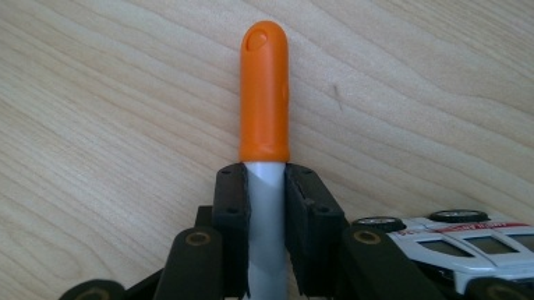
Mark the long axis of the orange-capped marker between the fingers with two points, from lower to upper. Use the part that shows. (263, 161) and (265, 21)
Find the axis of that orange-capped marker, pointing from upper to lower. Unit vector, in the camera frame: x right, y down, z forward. [-0.01, 1.00, -0.02]
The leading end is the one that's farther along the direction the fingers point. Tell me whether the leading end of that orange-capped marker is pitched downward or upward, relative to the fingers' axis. upward
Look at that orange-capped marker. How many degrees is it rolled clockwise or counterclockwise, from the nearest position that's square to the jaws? 0°
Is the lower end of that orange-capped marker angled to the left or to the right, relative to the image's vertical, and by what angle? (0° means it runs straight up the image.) to the left by 1°
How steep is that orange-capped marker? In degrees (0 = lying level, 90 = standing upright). 3°
